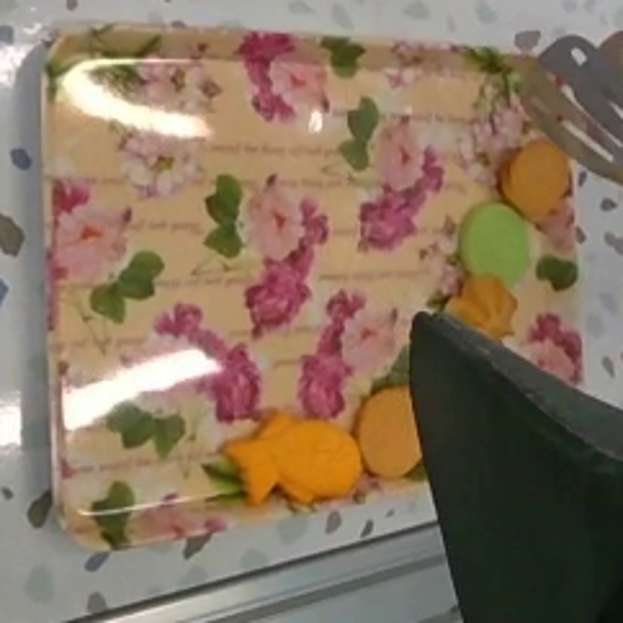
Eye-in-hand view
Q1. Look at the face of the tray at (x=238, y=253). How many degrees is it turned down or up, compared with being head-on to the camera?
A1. 1° down

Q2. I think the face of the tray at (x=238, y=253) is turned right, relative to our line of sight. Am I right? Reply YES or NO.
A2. YES

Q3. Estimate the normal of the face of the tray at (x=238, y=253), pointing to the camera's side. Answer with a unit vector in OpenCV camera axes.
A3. [0.57, 0.05, -0.82]

